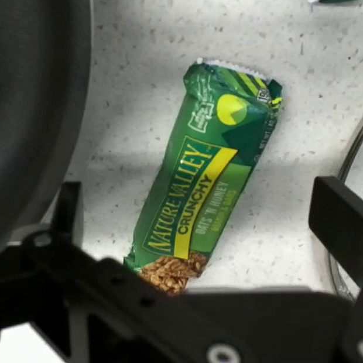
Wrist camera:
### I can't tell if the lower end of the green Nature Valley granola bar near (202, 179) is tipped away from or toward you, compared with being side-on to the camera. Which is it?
Away from me.

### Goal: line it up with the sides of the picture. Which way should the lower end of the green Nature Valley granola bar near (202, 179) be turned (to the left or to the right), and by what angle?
Turn it 25 degrees to the right.

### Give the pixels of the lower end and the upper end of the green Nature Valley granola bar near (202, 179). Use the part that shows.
(153, 285) and (251, 72)

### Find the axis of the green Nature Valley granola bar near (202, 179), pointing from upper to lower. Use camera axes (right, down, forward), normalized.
(-0.37, 0.83, 0.42)

